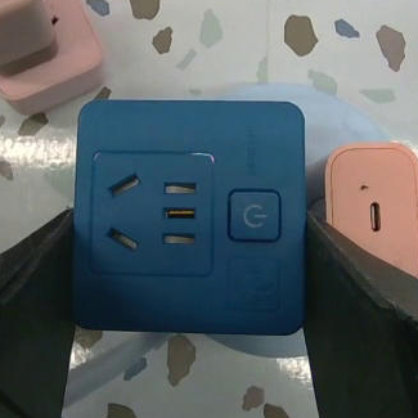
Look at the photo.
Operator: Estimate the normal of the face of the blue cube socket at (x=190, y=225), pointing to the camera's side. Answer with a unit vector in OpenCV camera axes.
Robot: (-0.01, -0.02, -1.00)
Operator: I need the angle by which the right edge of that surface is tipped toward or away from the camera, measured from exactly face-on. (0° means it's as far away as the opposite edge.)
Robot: 3° toward
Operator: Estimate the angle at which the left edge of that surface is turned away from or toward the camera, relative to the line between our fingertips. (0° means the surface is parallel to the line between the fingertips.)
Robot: 2° away
